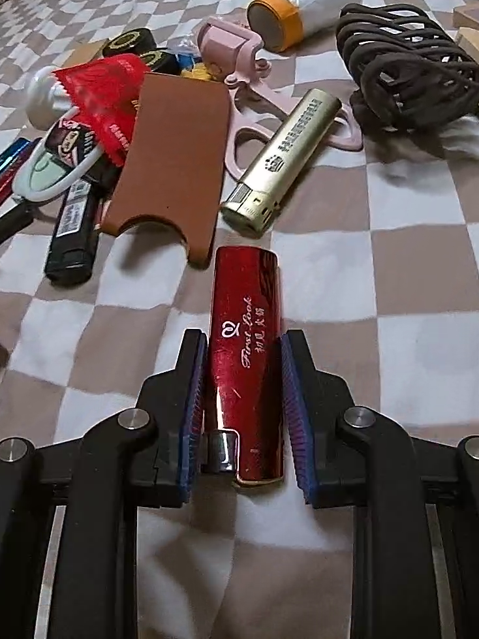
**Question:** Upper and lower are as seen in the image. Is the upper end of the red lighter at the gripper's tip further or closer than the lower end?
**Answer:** Further.

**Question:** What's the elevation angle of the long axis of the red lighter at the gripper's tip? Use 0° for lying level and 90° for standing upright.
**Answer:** 5°.

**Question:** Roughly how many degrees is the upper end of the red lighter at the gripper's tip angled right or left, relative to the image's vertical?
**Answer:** 2° right.

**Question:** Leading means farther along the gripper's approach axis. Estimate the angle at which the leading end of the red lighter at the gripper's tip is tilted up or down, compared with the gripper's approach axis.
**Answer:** 42° up.

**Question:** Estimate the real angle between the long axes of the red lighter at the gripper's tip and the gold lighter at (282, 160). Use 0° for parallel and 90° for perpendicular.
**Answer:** 30°.

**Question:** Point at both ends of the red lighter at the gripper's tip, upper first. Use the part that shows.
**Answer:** (248, 246) and (241, 485)

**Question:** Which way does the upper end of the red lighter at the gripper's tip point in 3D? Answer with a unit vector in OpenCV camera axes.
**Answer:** [0.03, -0.93, 0.37]

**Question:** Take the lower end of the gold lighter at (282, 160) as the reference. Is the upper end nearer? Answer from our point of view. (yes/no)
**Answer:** No.

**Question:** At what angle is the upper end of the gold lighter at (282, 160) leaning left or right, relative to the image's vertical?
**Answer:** 34° right.

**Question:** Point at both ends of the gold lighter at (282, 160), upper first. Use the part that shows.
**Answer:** (328, 92) and (236, 229)

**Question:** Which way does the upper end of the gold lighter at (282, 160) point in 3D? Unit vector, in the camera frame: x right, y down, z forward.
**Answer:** [0.51, -0.84, 0.19]

